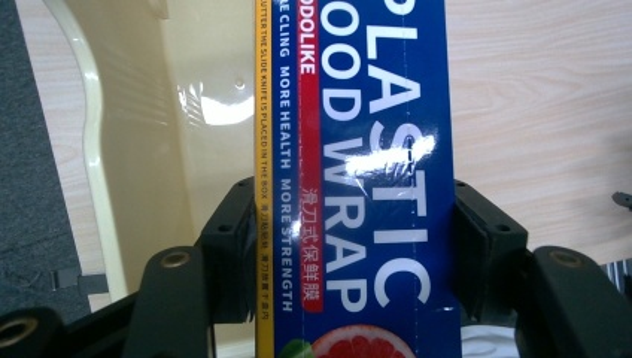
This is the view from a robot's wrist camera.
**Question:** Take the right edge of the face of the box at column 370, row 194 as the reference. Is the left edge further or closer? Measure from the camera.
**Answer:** closer

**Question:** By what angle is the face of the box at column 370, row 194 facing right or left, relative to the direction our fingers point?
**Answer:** right by 5°

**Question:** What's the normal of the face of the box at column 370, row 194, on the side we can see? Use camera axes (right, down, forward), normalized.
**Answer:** (0.08, -0.12, -0.99)

